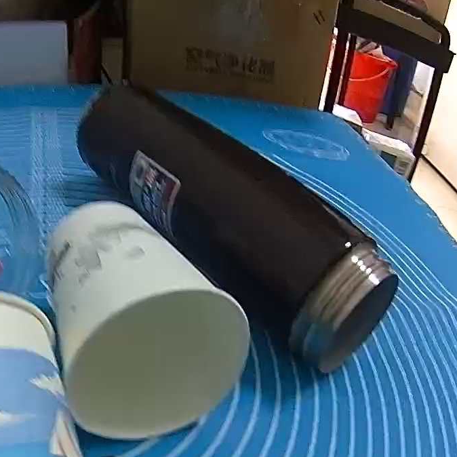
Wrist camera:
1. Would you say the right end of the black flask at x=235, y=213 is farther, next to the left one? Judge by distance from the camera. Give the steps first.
Ends: right x=363, y=341; left x=91, y=101
Axis, left to right (right, down, forward): (0.64, 0.57, -0.52)
Result: No.
